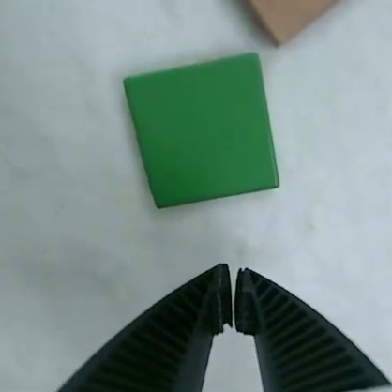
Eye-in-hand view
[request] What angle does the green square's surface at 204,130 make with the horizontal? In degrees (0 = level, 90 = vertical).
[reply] 1 degree
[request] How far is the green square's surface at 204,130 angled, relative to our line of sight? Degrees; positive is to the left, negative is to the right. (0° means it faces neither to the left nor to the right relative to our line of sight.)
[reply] 8
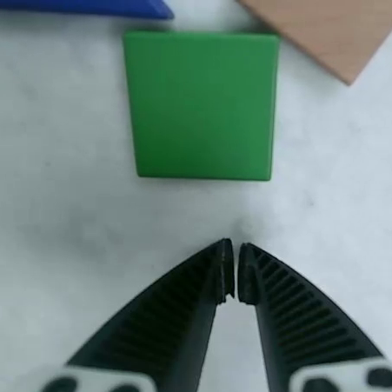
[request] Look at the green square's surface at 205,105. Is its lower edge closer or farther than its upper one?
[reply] farther
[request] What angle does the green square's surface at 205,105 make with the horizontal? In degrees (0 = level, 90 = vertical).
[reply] 1 degree
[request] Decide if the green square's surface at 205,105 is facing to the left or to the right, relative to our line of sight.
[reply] to the left
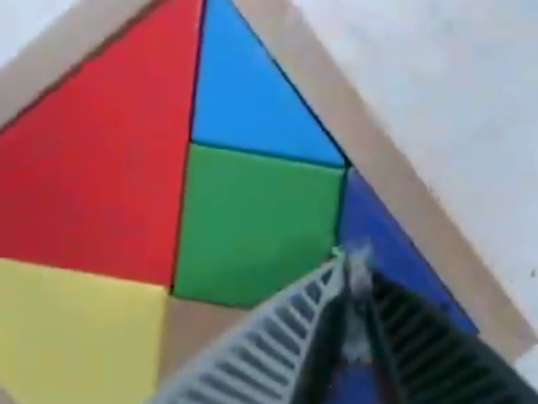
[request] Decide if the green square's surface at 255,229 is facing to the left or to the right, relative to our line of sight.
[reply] to the left
